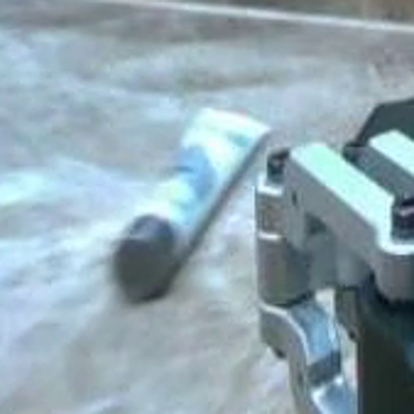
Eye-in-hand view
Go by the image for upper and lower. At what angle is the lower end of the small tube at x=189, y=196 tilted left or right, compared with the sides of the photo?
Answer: left by 31 degrees
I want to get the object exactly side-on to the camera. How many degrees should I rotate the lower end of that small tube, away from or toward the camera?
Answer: turn it away from the camera by 54 degrees
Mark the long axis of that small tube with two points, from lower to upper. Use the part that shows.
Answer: x=126, y=298 and x=245, y=103
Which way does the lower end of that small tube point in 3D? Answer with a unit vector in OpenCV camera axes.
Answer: (-0.33, 0.49, -0.81)
